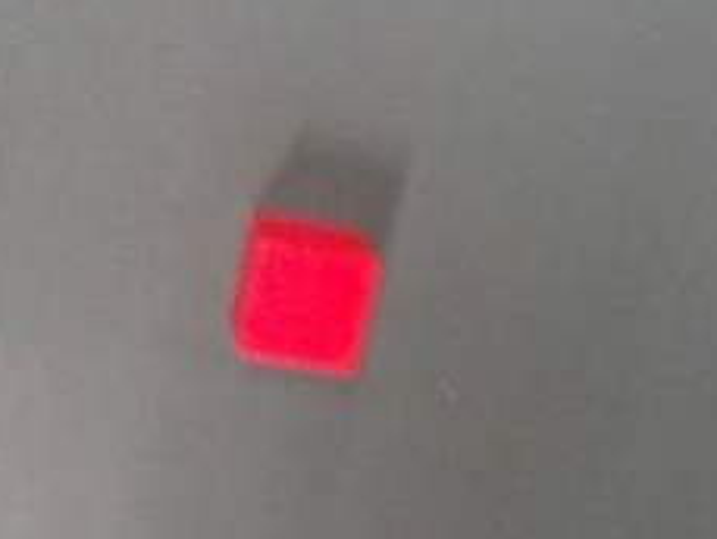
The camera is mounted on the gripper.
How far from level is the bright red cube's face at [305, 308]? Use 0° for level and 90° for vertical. 3°
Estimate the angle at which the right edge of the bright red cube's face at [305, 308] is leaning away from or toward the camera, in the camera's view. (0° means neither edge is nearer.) away from the camera by 4°
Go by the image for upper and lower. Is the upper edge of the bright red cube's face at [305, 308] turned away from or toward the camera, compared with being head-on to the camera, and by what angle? toward the camera by 17°
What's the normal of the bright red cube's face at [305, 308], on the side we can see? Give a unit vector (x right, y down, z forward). x=0.11, y=0.26, z=-0.96
